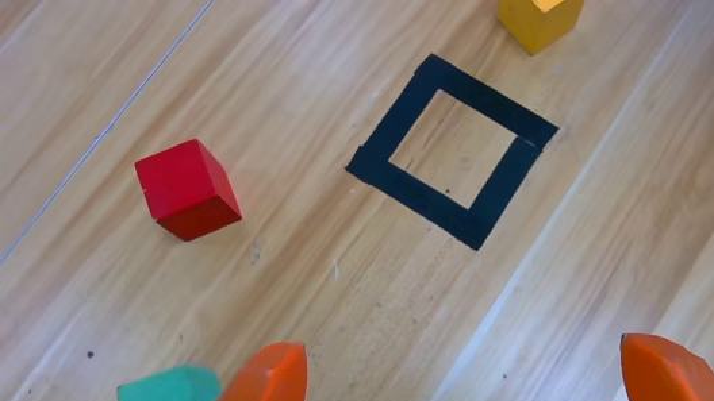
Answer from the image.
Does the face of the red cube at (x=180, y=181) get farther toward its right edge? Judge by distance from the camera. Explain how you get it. Normal (right, down, forward): x=-0.16, y=-0.38, z=-0.91
Result: no
